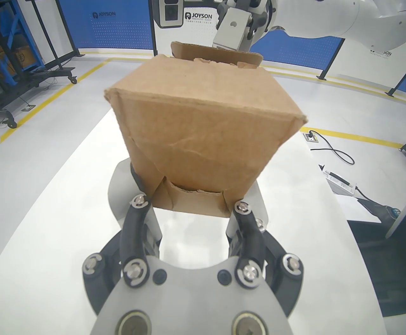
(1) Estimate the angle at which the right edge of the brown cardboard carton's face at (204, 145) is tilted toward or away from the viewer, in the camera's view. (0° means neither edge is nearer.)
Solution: Toward by 4 degrees.
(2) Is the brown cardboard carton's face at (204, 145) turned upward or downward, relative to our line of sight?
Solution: Down.
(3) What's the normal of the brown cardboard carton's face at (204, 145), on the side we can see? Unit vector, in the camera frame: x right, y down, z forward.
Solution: [-0.06, 0.68, -0.73]
